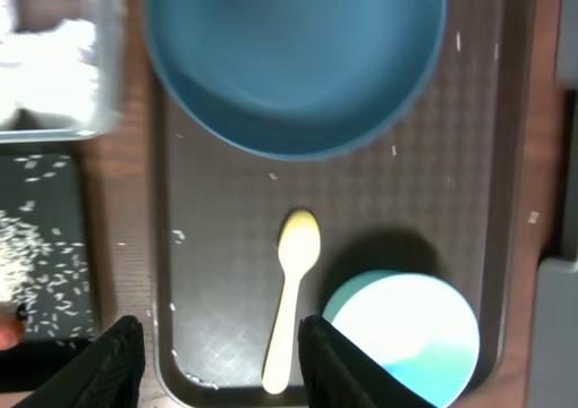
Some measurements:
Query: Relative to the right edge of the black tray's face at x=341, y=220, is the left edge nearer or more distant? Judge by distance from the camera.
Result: nearer
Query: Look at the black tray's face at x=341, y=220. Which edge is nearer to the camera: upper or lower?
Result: upper
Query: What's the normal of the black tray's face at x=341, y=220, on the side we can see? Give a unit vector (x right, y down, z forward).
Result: (0.23, 0.11, -0.97)
